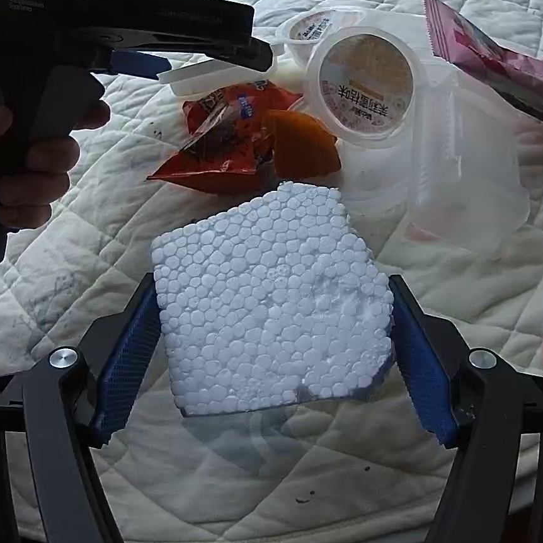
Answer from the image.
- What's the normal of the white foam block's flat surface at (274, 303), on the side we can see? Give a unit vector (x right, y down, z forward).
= [-0.19, -0.35, -0.92]
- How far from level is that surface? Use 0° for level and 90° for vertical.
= 6°
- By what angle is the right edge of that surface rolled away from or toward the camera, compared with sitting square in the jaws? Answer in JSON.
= {"direction": "toward", "degrees": 11}
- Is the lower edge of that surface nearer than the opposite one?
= yes
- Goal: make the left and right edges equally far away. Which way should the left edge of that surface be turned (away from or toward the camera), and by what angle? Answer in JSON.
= {"turn": "toward", "degrees": 11}
